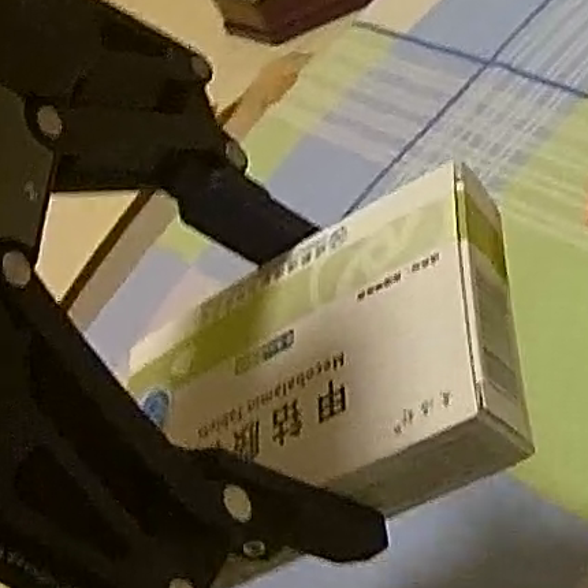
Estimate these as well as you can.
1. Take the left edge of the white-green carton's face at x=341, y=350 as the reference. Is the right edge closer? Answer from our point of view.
Yes.
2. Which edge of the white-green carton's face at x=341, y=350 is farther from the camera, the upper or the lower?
Upper.
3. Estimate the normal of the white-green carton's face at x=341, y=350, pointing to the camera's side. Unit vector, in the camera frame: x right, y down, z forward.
[-0.63, -0.46, -0.62]
